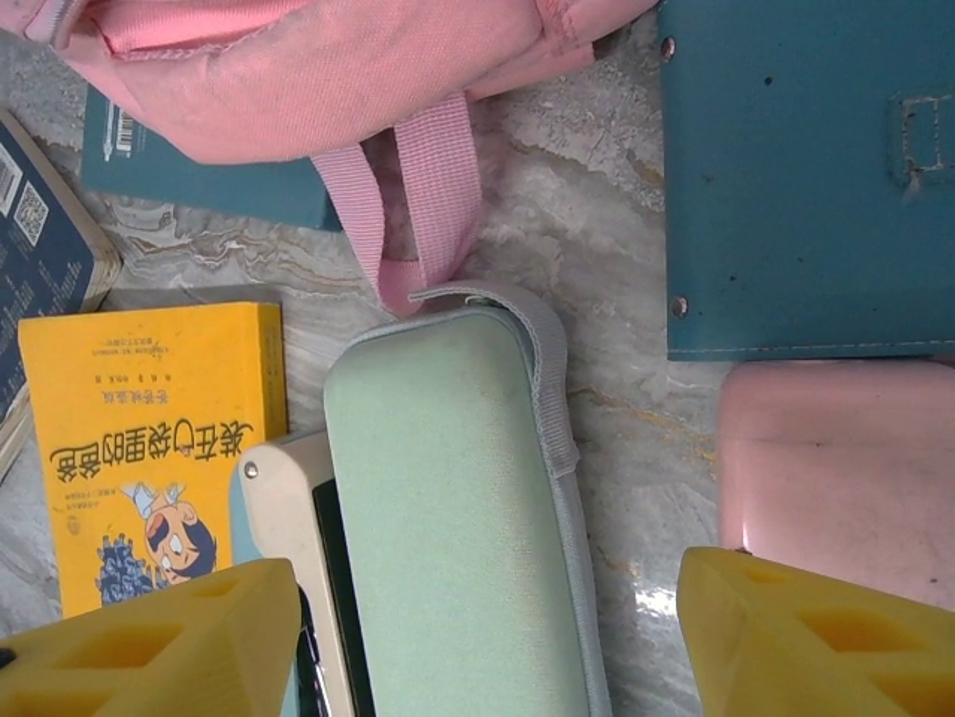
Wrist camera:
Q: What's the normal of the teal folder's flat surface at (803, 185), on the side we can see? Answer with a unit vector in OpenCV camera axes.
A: x=-0.42, y=0.05, z=-0.90
